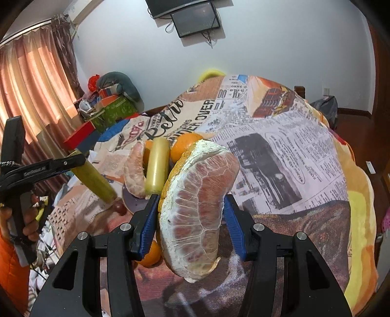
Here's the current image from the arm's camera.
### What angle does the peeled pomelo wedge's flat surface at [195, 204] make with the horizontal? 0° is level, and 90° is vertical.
50°

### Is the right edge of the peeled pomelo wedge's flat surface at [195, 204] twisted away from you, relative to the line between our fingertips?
Yes

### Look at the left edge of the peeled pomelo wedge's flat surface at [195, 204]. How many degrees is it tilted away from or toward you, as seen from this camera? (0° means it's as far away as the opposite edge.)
24° toward

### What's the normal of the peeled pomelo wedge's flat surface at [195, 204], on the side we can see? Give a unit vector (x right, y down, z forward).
(0.41, -0.29, -0.87)

